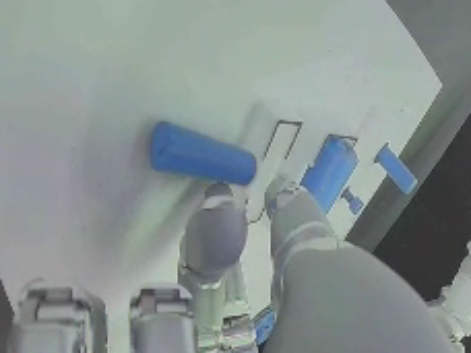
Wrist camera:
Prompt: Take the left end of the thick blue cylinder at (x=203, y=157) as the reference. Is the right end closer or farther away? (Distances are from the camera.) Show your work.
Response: Ends: right (x=255, y=171); left (x=150, y=144)
Axis, left to right (right, down, forward): (0.69, 0.13, 0.71)
Result: farther away

